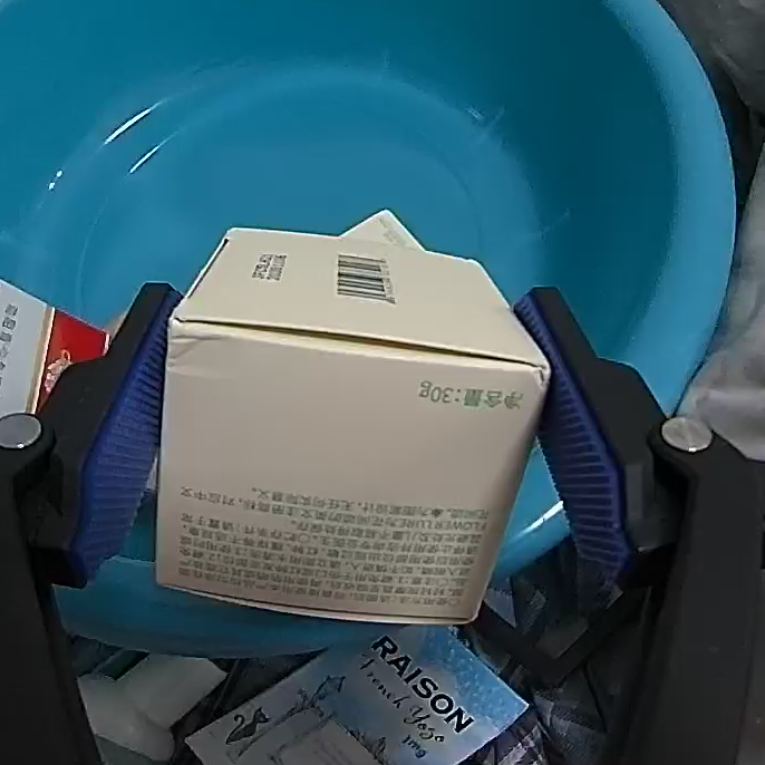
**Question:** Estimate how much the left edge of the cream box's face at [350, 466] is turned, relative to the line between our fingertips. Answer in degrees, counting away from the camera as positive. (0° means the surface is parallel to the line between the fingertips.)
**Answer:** 0

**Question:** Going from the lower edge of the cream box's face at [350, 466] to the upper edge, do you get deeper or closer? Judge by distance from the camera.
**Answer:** Closer

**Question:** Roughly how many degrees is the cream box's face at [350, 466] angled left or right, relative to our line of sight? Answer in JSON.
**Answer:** {"direction": "right", "degrees": 1}

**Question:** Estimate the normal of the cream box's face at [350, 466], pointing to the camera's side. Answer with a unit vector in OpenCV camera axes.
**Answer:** (0.06, 0.39, -0.92)

